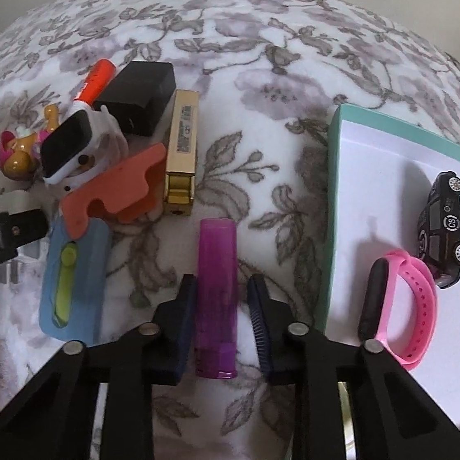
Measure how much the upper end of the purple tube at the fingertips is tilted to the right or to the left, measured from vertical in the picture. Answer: 0 deg
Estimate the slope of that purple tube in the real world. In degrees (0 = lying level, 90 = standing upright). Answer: 2 deg
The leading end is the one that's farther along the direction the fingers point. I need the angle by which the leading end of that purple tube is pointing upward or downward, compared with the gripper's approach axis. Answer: 53 deg upward
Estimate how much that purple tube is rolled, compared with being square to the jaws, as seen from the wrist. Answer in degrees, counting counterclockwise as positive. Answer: 1
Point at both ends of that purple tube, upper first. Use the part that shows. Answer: 216,218 and 217,379
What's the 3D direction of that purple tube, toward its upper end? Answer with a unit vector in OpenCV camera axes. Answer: x=-0.02, y=-0.95, z=0.32
